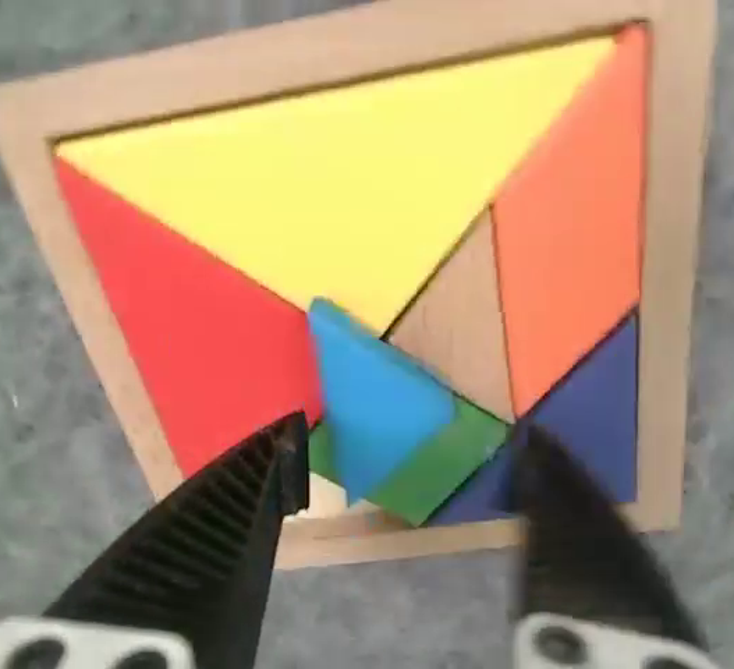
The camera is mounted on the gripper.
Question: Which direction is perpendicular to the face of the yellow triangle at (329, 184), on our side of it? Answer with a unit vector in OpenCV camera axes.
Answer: [0.05, 0.47, -0.88]

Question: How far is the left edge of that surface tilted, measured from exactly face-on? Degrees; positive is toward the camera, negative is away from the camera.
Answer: 0

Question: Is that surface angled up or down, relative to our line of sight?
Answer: Down.

